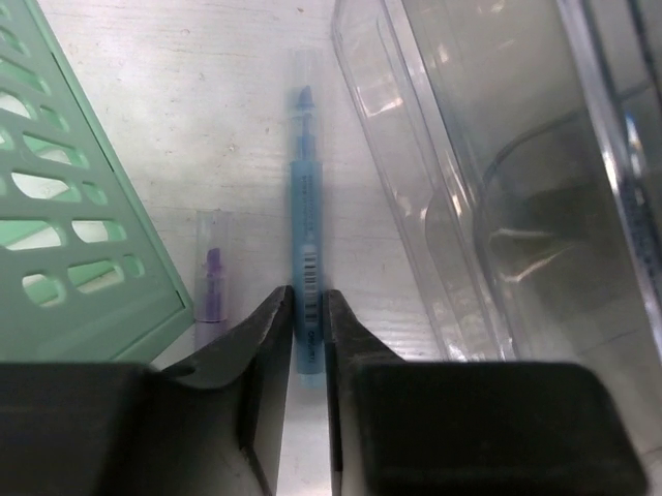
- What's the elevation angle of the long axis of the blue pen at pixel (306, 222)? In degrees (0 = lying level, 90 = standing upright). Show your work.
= Ends: upper (303, 50); lower (309, 385)
Axis, lower to upper (right, down, forward): (-0.02, -1.00, 0.00)
Up: (0.07, 0.08, -0.99)
Result: 5°.
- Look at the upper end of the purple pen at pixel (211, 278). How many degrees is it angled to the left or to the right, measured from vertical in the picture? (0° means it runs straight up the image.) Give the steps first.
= Ends: upper (212, 210); lower (210, 348)
Result: 1° right.
